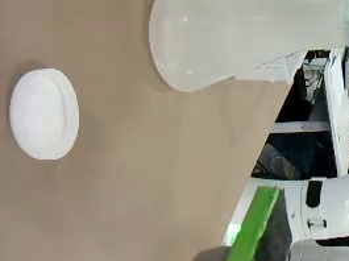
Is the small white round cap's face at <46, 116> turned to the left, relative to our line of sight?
No.

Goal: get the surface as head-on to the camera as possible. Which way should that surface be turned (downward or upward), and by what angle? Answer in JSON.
{"turn": "down", "degrees": 5}

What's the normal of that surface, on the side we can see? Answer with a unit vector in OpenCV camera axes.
(0.89, -0.07, -0.46)

